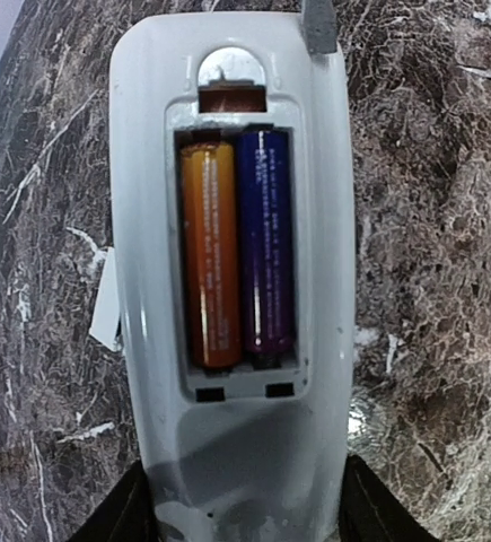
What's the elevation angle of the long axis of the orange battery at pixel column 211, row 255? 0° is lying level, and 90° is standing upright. 9°
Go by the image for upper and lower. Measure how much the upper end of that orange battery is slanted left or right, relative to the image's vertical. 2° left
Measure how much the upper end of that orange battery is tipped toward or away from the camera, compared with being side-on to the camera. 6° toward the camera
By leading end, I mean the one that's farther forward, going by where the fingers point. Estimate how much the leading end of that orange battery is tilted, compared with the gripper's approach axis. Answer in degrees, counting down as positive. -74
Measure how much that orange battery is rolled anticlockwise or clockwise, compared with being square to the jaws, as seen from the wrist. 1° anticlockwise
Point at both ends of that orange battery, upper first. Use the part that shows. column 207, row 143 and column 216, row 368
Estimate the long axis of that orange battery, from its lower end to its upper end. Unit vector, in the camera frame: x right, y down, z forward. (-0.03, -0.99, -0.14)
